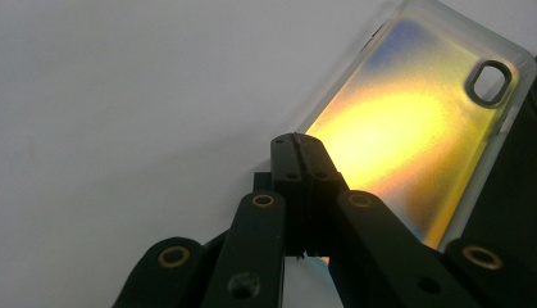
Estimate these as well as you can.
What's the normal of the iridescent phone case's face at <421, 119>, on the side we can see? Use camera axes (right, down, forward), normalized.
[0.20, -0.21, -0.96]

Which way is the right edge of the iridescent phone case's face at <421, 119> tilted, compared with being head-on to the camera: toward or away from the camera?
Away from the camera

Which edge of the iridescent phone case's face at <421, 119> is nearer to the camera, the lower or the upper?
The lower edge

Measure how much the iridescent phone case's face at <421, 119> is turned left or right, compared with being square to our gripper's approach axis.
Right by 13°

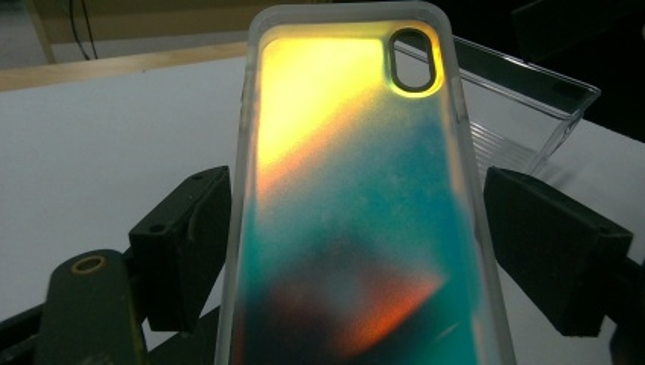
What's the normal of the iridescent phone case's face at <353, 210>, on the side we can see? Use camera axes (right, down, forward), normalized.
[-0.05, -0.36, -0.93]

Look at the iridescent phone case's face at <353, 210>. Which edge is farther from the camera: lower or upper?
The upper edge

